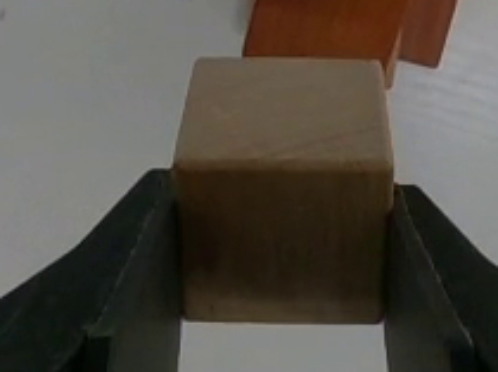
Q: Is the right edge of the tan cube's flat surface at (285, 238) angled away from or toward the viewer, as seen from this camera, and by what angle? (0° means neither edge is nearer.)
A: toward the viewer by 2°
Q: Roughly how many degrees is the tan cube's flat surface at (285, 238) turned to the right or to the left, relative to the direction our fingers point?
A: to the left by 2°
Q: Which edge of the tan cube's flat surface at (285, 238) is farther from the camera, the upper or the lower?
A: the lower edge
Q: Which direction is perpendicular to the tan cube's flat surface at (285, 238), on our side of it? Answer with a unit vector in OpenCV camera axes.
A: x=-0.06, y=0.55, z=-0.83
